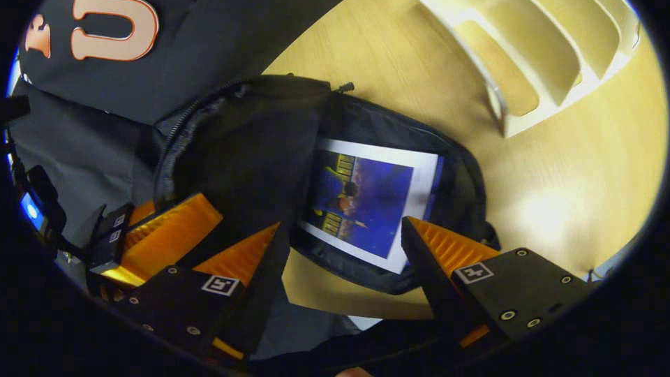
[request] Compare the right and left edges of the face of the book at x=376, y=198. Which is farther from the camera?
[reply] Left
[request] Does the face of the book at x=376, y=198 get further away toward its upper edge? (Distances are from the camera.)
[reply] No
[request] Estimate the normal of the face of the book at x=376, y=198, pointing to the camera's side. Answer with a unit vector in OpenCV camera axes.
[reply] (-0.66, 0.07, -0.75)
